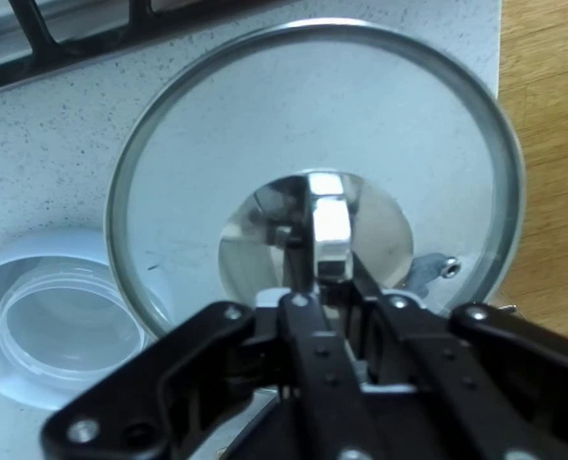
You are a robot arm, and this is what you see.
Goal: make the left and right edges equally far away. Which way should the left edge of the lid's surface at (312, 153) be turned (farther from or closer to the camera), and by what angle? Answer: Turn it 11° farther from the camera.
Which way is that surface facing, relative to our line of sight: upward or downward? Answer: Down.
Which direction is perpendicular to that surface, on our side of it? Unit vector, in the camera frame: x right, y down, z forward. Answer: (0.14, 0.35, -0.93)
